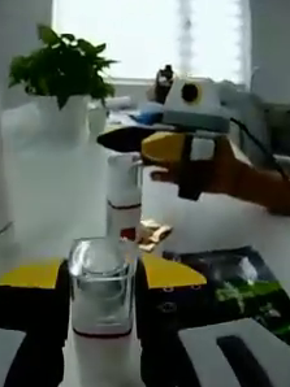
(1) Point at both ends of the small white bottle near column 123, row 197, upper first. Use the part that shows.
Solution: column 123, row 153 and column 123, row 240
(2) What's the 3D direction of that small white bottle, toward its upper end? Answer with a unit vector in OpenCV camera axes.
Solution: (0.02, -0.93, -0.36)
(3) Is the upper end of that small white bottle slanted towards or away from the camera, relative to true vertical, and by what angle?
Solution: away from the camera by 2 degrees
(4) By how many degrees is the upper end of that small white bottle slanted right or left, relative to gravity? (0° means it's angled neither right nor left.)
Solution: left by 2 degrees
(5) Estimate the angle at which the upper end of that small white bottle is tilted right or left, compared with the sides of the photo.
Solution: 0 degrees
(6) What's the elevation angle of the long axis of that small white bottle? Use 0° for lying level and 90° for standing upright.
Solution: 87 degrees
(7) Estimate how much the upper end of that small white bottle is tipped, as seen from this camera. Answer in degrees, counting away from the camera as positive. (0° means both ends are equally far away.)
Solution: -23
